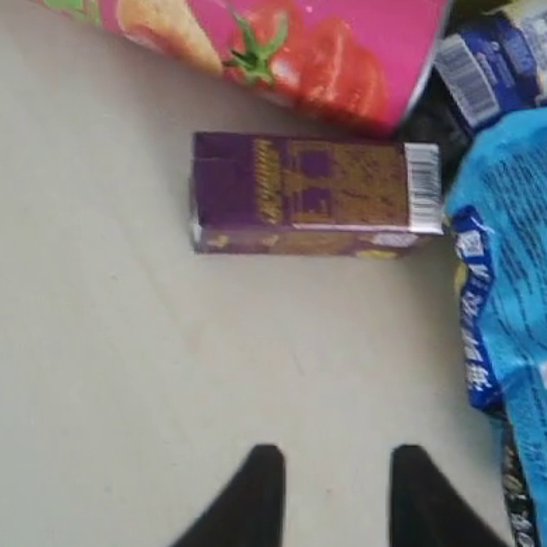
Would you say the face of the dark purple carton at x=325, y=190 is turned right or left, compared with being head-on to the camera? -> Right
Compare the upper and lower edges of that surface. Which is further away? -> Upper
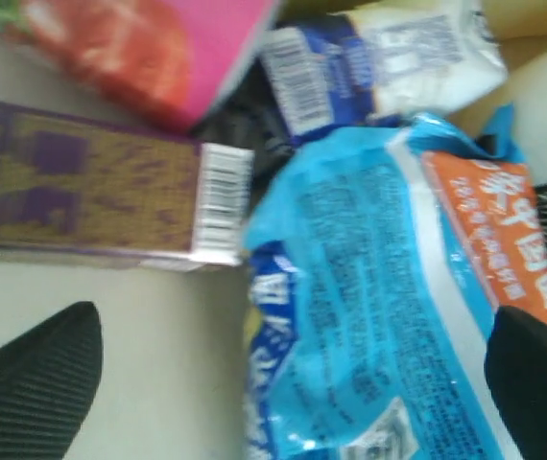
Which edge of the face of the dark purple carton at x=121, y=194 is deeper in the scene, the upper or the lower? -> Upper
